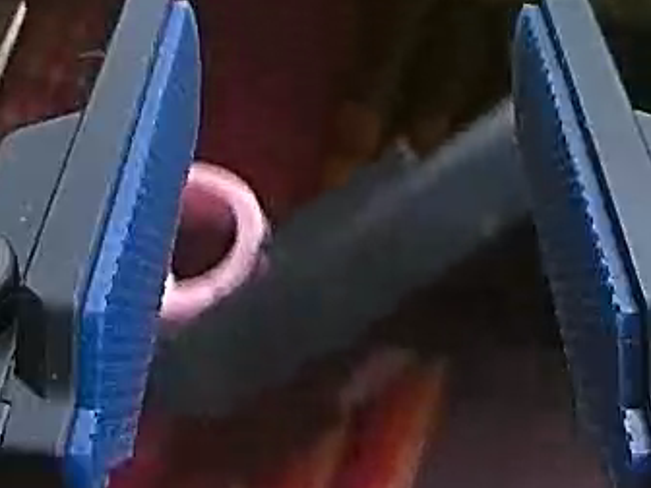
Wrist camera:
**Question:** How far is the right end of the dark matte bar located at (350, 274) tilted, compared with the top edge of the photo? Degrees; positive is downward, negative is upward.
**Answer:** -34

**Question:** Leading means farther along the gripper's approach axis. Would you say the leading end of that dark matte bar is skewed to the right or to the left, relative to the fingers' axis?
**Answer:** Right.

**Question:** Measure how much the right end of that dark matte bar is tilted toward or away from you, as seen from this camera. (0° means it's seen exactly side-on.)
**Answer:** Away by 6°.

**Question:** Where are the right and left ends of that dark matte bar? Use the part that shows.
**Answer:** (545, 133) and (149, 404)

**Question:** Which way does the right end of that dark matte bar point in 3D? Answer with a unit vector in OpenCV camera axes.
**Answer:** x=0.81, y=-0.57, z=0.10

